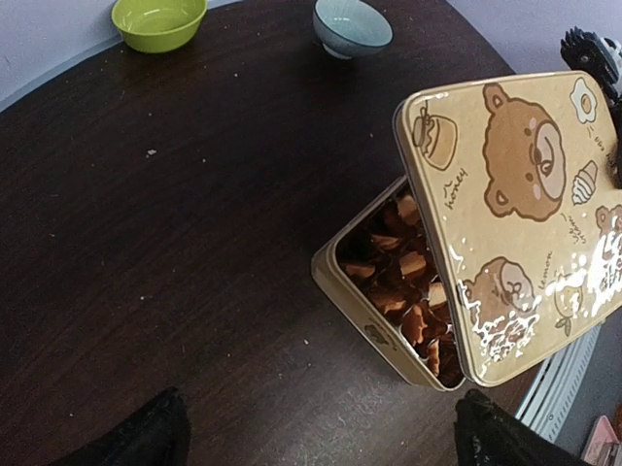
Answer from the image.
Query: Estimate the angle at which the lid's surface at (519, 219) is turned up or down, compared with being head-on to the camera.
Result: 2° up
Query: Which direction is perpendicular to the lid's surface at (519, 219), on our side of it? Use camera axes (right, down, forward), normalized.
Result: (0.06, 0.01, -1.00)
